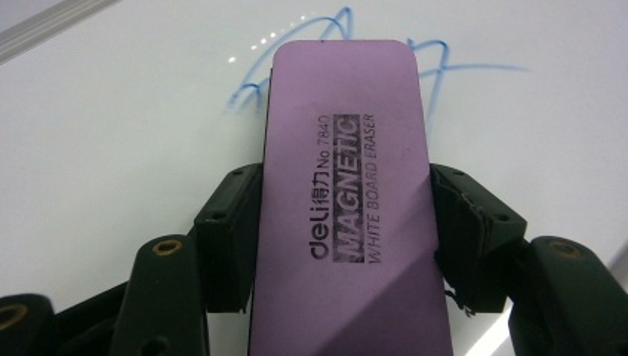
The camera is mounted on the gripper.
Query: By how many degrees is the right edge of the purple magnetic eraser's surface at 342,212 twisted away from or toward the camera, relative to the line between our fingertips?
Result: toward by 1°
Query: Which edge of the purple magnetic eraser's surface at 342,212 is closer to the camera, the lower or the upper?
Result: lower
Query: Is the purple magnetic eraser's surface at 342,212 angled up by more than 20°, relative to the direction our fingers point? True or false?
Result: true
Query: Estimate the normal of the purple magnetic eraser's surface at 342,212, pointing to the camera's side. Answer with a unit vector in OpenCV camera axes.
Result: [-0.01, -0.36, -0.93]
